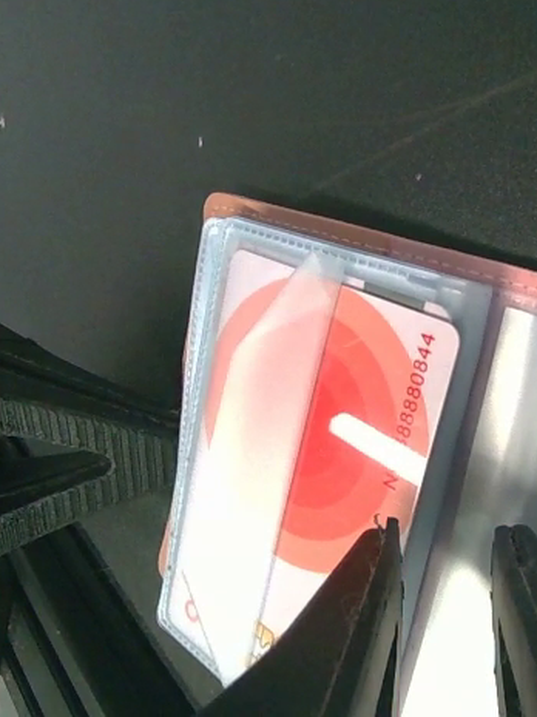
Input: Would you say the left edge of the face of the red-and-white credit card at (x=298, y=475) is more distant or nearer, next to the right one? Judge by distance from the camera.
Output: More distant.
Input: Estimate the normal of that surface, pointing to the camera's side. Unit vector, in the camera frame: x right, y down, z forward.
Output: [-0.74, 0.05, -0.67]
